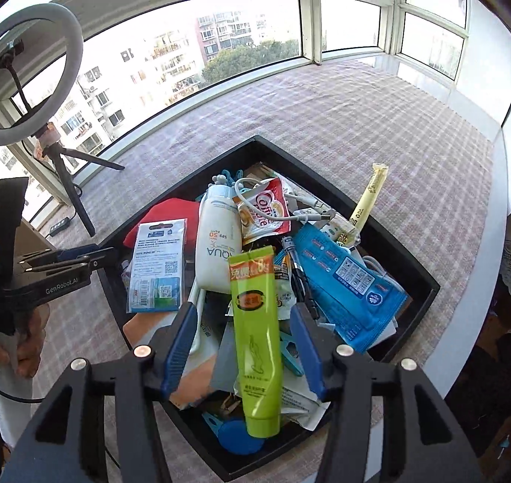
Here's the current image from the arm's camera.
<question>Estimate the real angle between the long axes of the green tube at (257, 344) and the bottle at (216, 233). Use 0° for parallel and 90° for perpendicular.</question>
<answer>15°</answer>
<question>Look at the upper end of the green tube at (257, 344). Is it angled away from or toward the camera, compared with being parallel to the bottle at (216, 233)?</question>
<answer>Toward the camera</answer>
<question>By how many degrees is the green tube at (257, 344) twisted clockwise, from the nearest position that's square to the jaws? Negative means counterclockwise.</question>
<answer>-7</answer>
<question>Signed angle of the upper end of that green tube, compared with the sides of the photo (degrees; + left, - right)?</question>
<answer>6</answer>
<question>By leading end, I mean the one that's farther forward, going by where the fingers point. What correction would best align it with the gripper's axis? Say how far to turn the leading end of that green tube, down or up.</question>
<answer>Turn it down by 49°</answer>
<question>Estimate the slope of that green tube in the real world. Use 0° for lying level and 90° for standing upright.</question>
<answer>1°</answer>
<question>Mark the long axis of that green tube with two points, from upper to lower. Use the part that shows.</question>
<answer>(247, 248) and (266, 437)</answer>
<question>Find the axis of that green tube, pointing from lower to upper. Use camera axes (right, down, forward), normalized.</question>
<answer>x=-0.11, y=-0.88, z=0.46</answer>
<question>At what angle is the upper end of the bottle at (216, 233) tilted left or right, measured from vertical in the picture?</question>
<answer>Right by 4°</answer>
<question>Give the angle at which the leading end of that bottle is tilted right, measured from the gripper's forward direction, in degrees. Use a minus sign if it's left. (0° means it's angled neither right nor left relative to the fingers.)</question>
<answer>-2</answer>
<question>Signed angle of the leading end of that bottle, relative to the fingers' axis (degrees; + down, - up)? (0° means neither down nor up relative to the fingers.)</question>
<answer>-35</answer>
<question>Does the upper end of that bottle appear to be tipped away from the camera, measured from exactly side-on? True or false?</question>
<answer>True</answer>
